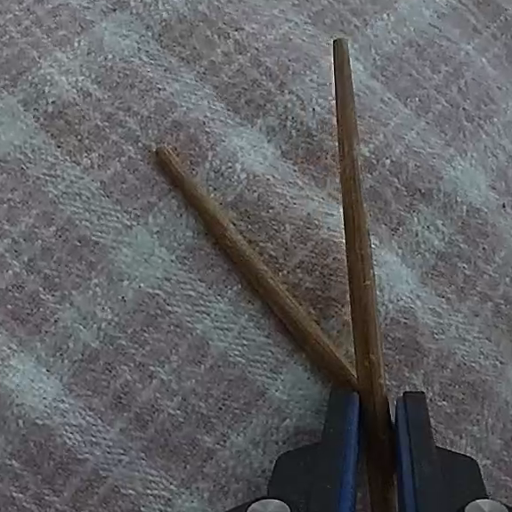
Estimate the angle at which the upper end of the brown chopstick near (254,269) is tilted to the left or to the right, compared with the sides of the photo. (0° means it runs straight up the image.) To the left by 39 deg
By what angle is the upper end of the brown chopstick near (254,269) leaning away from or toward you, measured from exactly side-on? Away from me by 4 deg
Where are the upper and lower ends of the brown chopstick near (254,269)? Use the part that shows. (158,146) and (354,389)
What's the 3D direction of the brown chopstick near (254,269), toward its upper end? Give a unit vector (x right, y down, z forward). [-0.63, -0.78, 0.08]
